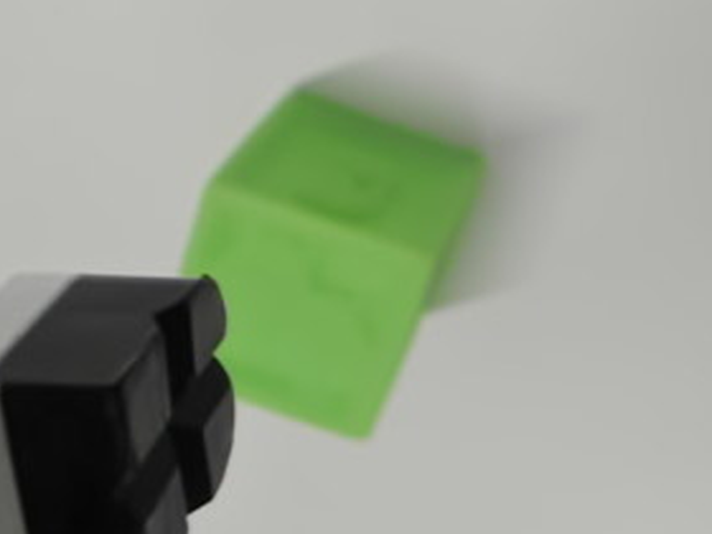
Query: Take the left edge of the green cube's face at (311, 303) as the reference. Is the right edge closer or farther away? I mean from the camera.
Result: Closer
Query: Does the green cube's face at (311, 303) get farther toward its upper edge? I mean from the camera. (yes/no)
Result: No
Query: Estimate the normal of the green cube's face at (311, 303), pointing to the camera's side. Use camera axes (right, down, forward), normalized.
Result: [-0.28, 0.52, -0.81]
